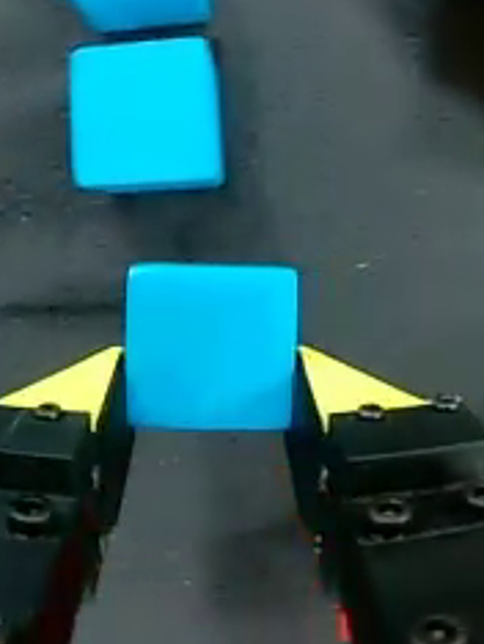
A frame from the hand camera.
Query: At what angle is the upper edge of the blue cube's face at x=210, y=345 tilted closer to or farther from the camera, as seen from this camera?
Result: closer by 11°
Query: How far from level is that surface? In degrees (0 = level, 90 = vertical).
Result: 4°
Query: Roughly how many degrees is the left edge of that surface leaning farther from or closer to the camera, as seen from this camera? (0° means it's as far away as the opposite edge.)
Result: 0°
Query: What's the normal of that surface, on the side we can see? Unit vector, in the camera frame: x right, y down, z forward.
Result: [0.06, 0.16, -0.99]
